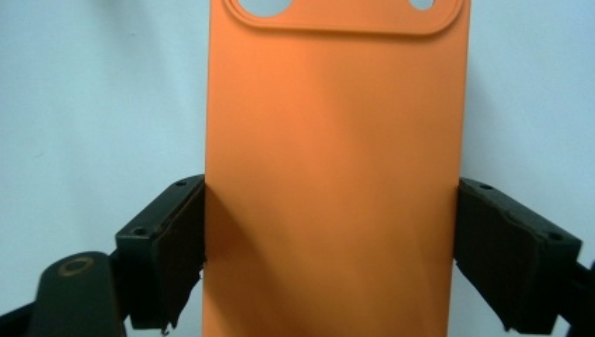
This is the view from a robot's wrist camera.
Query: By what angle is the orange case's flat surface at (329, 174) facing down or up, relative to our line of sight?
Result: down by 4°
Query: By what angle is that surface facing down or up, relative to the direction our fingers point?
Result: up by 15°
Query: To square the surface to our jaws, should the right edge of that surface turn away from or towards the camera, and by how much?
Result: 0°
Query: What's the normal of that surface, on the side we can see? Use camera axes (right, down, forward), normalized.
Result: (0.01, 0.05, -1.00)
